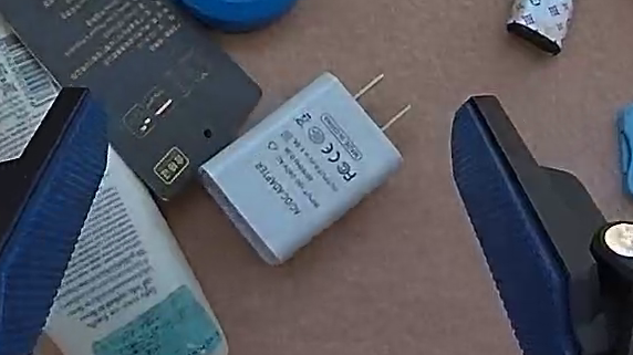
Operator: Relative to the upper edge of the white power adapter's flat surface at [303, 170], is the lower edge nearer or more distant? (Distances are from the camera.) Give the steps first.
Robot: Normal (right, down, forward): x=0.24, y=-0.13, z=-0.96
Result: Nearer
